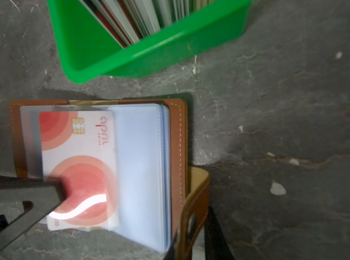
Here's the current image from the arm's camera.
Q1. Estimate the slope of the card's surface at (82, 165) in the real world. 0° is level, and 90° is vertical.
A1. 11 deg

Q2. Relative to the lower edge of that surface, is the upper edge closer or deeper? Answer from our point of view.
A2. closer

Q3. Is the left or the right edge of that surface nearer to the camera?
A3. right

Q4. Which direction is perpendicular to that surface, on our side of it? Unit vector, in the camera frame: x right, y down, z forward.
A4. (-0.30, 0.10, -0.95)

